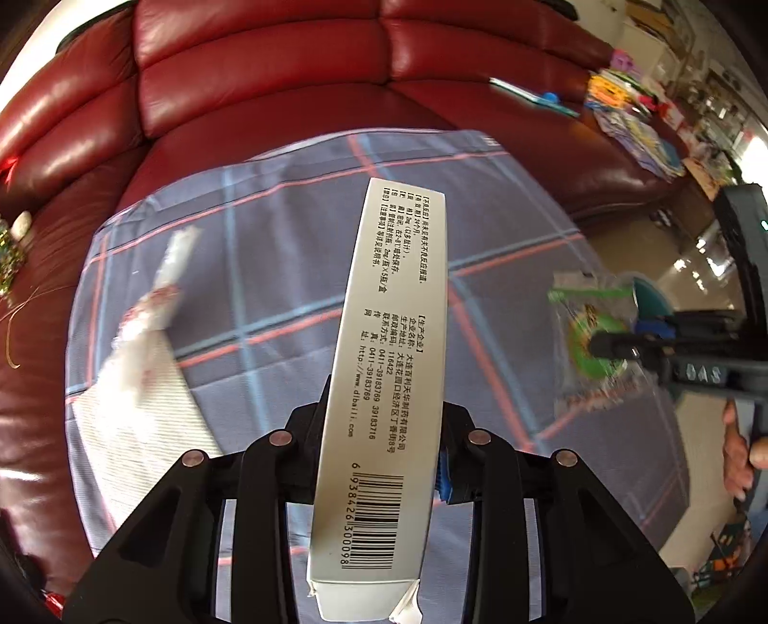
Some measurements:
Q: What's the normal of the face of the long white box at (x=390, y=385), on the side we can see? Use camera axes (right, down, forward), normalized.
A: x=0.17, y=-0.39, z=-0.90
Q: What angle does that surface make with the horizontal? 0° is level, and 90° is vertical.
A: 7 deg.
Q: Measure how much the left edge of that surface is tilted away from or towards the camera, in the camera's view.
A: Towards by 11 deg.
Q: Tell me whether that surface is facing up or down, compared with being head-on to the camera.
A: Up.
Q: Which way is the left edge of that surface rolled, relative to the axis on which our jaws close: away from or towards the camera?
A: Towards.
